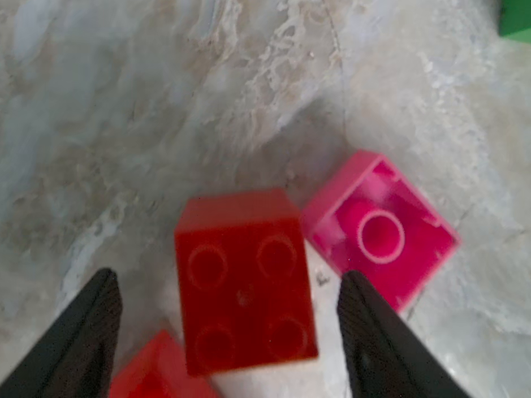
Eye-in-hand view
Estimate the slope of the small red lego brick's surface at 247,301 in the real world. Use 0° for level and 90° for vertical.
2 degrees

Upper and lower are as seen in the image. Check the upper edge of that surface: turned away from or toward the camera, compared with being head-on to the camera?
toward the camera

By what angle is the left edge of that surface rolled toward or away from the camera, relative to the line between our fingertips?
away from the camera by 1 degree

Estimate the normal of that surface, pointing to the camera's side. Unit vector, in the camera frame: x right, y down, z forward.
[0.08, 0.16, -0.98]

